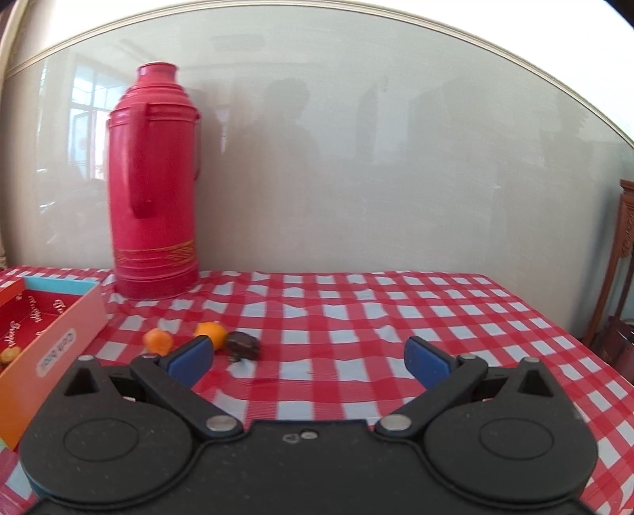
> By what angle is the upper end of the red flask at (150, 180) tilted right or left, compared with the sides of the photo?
0°
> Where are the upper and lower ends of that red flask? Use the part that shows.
(158, 62) and (158, 298)
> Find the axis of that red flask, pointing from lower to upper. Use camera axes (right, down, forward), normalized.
(0.09, -0.94, -0.32)
